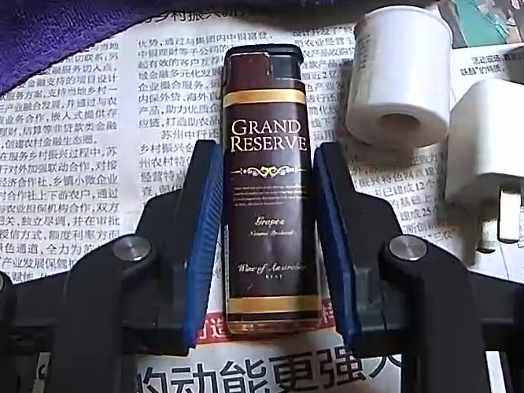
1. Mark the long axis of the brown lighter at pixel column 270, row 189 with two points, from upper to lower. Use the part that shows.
column 267, row 44 and column 273, row 333
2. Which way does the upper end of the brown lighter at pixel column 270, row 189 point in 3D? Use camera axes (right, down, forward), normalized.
x=-0.01, y=-0.97, z=0.22
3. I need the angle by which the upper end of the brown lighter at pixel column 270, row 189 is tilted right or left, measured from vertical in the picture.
1° left
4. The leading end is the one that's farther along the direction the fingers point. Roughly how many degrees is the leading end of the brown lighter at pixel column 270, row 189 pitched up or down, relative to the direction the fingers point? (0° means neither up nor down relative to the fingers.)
43° up
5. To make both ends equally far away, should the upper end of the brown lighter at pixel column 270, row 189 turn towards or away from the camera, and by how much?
turn it 15° towards the camera
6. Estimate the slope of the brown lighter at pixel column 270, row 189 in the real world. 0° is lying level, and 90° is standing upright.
4°
